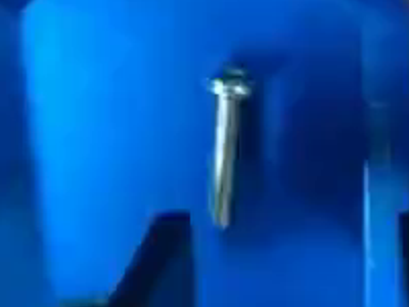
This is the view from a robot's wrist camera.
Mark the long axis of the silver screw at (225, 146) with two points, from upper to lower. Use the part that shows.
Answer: (232, 68) and (219, 228)
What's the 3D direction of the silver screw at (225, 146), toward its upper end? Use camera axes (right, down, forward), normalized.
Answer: x=0.06, y=-0.91, z=-0.42
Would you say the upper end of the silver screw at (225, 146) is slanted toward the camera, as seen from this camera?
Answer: yep
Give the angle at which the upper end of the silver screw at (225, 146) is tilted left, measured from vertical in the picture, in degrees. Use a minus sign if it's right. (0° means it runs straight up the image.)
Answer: -5
